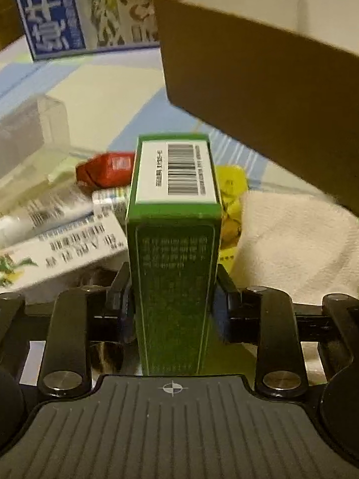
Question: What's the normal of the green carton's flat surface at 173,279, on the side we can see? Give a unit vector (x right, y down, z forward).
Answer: x=-0.02, y=0.56, z=-0.83

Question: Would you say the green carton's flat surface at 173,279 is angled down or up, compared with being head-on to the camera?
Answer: Down.

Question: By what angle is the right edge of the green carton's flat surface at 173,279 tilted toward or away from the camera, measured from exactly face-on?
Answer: Toward by 2 degrees.

